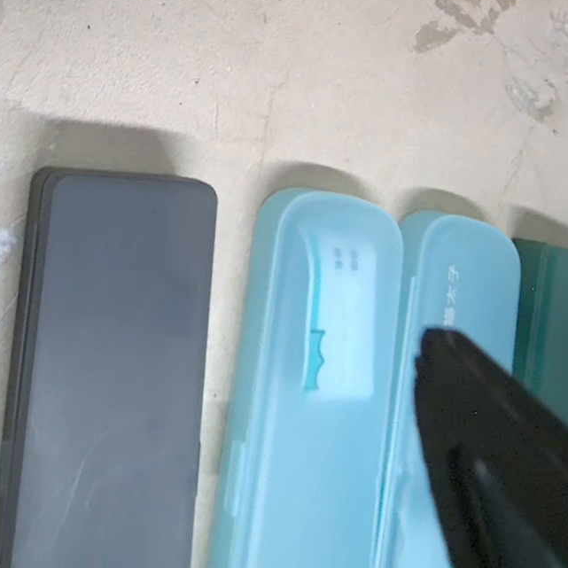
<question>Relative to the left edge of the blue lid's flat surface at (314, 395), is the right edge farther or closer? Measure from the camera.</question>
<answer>Farther</answer>
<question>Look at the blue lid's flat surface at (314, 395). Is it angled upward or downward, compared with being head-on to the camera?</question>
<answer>Down</answer>
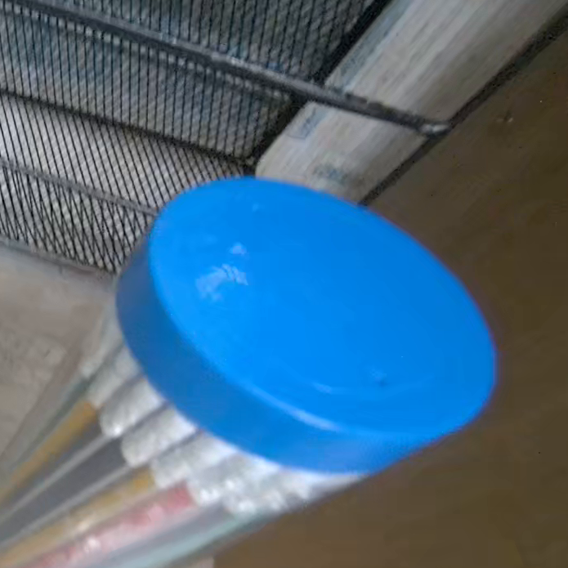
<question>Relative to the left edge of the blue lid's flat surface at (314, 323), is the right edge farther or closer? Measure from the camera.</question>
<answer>Farther</answer>
